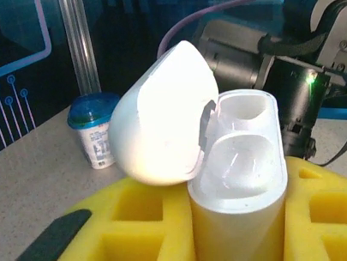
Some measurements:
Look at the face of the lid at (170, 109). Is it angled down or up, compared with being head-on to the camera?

Up.

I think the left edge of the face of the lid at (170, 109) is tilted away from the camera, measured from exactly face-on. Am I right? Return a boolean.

False

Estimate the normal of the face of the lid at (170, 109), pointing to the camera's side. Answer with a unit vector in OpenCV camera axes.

x=0.70, y=-0.35, z=-0.62

